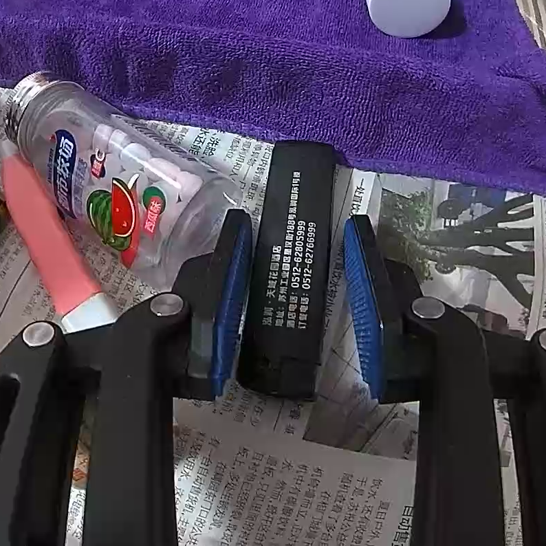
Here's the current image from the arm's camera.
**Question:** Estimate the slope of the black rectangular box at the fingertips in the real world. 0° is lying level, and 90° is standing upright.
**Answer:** 2 degrees.

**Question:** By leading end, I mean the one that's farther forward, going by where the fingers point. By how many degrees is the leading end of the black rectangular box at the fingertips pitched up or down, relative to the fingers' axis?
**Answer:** Up by 39 degrees.

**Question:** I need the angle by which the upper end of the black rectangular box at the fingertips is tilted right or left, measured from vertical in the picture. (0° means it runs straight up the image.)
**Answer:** Right by 7 degrees.

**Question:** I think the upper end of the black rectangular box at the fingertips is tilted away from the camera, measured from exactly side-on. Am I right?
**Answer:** Yes.

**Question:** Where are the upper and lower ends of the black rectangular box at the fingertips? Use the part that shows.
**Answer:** 306,141 and 273,396

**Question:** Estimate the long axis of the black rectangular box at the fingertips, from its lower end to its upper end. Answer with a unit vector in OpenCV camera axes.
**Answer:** [0.14, -0.96, 0.26]

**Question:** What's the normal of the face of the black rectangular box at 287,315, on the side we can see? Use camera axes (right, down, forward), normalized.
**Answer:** [-0.02, -0.21, -0.98]

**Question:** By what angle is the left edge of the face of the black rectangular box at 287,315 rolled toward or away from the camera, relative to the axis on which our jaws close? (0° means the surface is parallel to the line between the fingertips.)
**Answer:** Toward by 2 degrees.

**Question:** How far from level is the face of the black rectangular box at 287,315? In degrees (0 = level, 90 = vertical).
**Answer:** 5 degrees.

